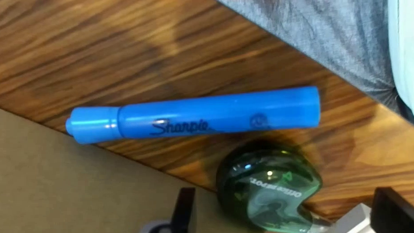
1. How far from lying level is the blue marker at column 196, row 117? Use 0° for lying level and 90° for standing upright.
0°
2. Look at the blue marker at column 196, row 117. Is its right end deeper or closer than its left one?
closer
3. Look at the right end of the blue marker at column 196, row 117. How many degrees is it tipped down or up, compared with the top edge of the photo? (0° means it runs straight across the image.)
5° up
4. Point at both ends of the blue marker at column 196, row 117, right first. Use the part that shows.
column 320, row 106 and column 65, row 128
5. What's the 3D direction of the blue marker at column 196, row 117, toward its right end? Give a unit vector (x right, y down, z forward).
[0.98, -0.09, -0.16]
